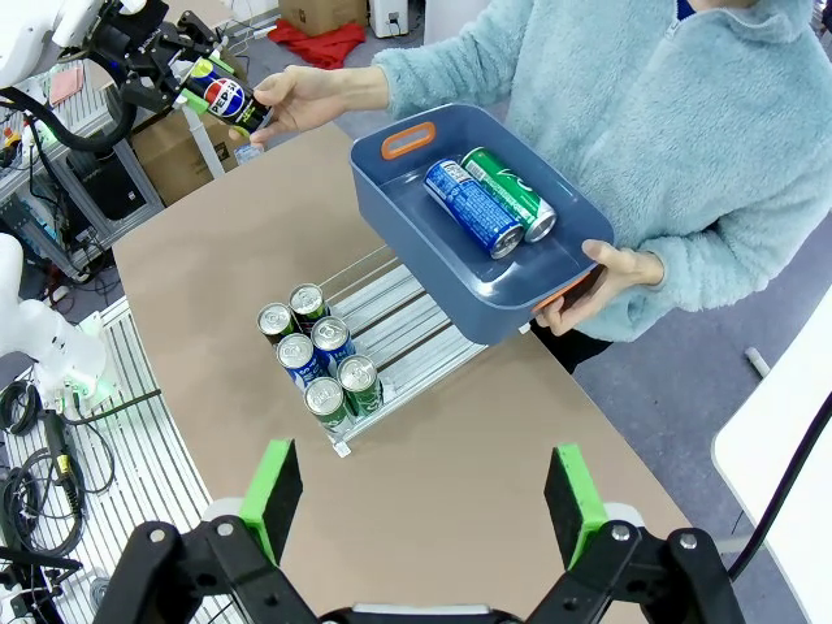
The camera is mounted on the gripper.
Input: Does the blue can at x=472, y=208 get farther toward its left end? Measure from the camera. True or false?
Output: true
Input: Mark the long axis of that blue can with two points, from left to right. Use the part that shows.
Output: x=431, y=167 and x=513, y=249
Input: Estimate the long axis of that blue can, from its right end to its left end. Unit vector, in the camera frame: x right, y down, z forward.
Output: [-0.58, -0.72, 0.37]
